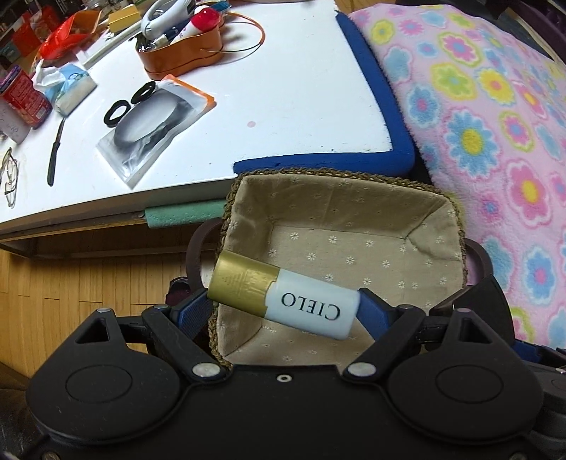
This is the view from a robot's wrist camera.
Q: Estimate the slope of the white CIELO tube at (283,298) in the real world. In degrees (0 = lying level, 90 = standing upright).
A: 2°
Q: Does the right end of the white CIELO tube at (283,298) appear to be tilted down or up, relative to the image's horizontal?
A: down
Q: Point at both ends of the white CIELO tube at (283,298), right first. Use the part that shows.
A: (354,320) and (212,273)
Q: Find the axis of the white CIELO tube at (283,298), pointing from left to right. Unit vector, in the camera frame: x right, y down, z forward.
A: (0.95, 0.31, -0.08)
